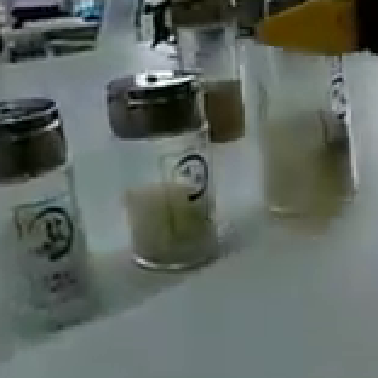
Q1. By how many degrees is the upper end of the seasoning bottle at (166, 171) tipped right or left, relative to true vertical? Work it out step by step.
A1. Ends: upper (154, 72); lower (180, 269)
Axis, lower to upper (right, down, forward): (-0.11, -0.94, -0.33)
Up: (-0.10, -0.92, -0.37)
Result: 1 degree left.

